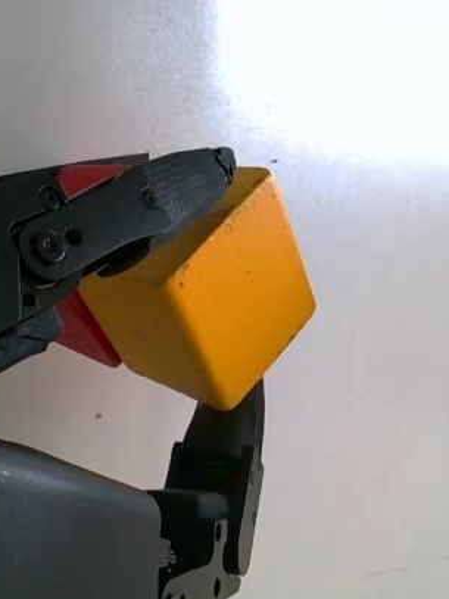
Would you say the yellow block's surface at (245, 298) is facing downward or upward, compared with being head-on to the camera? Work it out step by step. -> Normal (right, down, forward): [0.70, 0.20, -0.69]
Result: down
